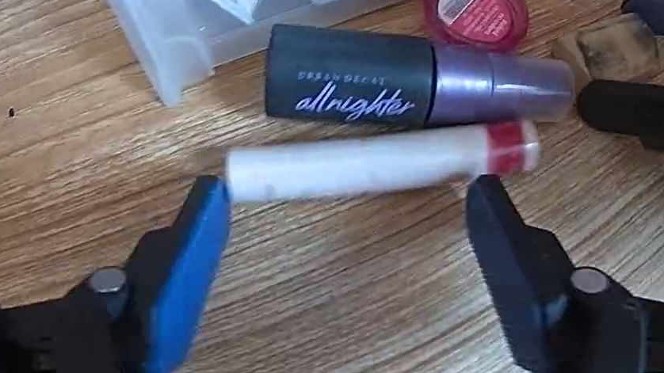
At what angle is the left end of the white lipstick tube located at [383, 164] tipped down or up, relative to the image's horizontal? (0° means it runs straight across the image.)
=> Down by 7°.
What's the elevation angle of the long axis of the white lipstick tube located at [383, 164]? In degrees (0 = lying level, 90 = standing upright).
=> 1°.
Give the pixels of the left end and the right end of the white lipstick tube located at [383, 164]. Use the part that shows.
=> [226, 180] and [539, 141]
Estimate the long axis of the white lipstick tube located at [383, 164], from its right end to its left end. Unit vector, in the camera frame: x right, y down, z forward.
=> [-0.99, 0.11, -0.04]
